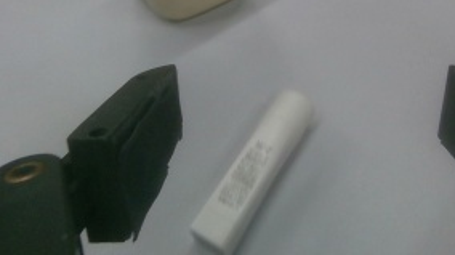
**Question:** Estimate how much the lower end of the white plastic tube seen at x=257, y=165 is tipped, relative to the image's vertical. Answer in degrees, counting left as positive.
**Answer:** 32

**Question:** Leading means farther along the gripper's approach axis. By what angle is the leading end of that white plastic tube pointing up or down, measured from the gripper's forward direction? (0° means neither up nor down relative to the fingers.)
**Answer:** 30 degrees up

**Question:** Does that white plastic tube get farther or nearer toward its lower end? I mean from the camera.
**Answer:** nearer

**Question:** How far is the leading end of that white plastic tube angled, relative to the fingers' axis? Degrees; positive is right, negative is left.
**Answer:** 32

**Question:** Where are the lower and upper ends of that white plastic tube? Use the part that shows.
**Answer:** x=208, y=246 and x=301, y=94

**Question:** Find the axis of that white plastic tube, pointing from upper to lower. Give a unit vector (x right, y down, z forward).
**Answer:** [-0.54, 0.74, -0.40]

